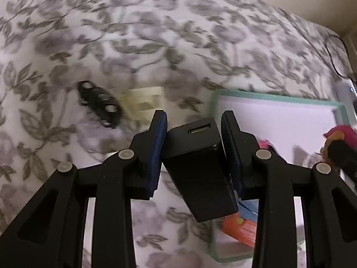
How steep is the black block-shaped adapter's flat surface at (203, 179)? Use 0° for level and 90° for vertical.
45°
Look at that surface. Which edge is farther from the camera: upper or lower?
lower
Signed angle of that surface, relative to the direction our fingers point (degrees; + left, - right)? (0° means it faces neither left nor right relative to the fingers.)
-1
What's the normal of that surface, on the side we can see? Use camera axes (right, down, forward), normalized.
(-0.04, 0.49, -0.87)
